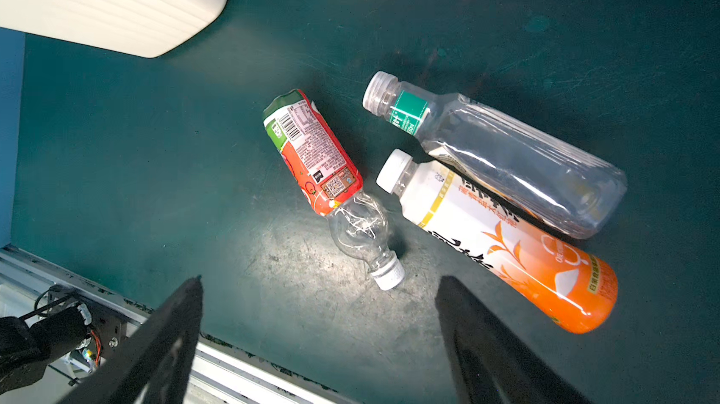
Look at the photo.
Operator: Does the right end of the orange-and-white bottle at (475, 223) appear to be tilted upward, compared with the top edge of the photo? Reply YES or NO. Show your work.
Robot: Ends: right (609, 313); left (385, 163)
Result: NO
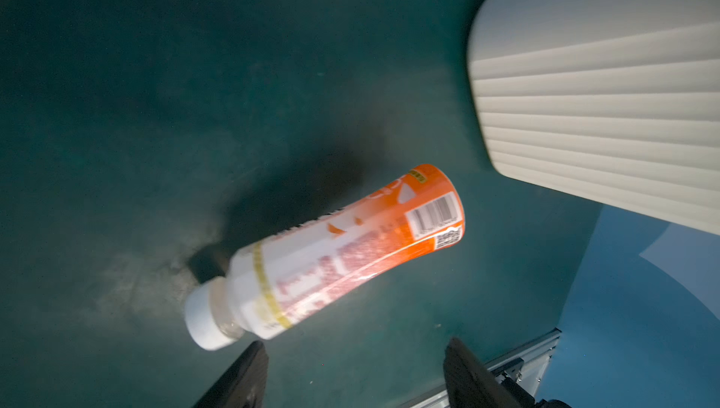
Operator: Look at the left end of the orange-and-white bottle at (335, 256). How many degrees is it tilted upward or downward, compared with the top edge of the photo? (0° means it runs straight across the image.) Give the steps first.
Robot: Ends: left (188, 332); right (457, 193)
Result: 27° down
